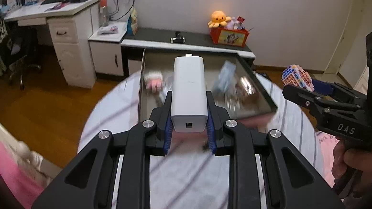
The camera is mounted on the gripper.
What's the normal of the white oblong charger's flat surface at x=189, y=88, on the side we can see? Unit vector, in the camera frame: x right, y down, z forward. x=-0.02, y=-0.46, z=-0.89
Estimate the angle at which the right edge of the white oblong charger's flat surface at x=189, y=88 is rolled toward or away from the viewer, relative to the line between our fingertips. 1 deg toward
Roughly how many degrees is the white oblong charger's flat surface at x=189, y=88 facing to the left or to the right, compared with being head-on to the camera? 0 deg
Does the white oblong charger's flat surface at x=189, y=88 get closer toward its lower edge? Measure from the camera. yes
